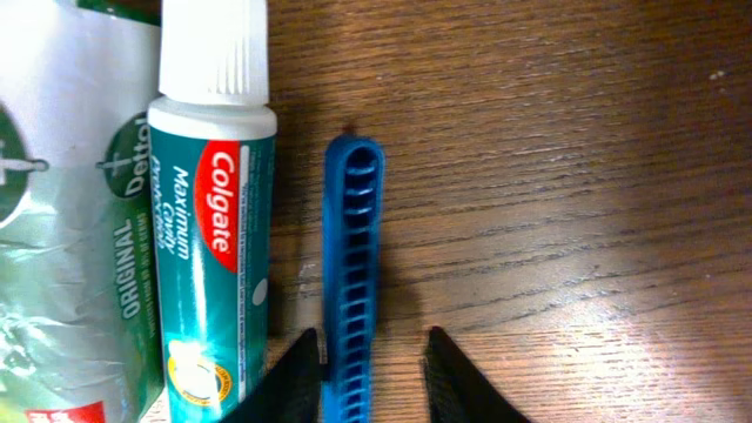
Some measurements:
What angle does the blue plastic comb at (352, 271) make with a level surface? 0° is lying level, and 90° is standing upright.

1°

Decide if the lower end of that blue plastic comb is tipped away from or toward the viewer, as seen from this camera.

away from the viewer

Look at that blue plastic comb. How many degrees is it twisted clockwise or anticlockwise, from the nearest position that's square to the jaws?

clockwise by 2°

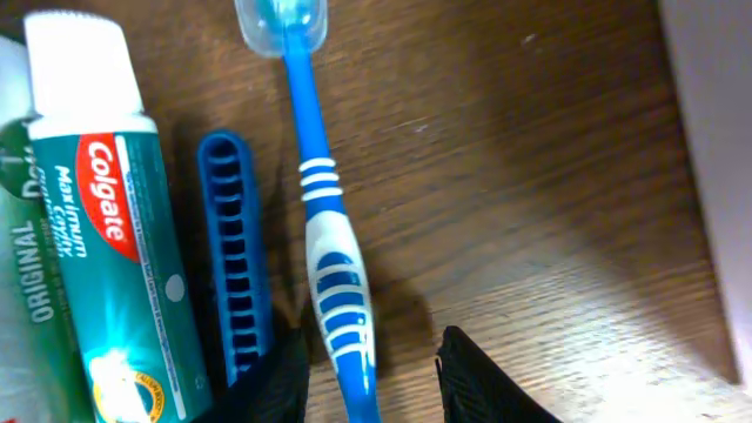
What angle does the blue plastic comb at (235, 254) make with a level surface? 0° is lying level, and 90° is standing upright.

2°

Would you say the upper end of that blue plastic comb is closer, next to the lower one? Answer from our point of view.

yes

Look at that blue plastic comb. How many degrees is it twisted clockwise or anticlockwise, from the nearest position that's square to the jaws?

anticlockwise by 7°

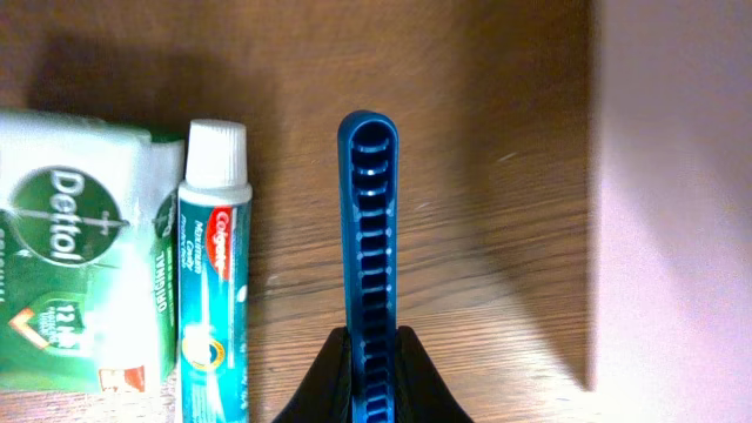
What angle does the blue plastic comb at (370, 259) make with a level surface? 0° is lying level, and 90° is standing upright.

2°

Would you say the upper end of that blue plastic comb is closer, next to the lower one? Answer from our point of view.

yes

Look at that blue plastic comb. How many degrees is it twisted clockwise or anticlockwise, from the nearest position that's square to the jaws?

anticlockwise by 1°

